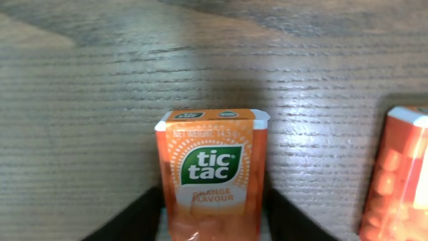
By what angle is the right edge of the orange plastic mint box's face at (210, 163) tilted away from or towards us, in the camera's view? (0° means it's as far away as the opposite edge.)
2° towards
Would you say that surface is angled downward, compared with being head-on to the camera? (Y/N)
Y
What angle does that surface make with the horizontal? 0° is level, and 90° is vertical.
3°
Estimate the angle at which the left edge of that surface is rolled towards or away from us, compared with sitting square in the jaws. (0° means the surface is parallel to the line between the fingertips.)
2° towards
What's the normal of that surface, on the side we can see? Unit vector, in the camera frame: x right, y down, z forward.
[-0.02, 0.23, -0.97]
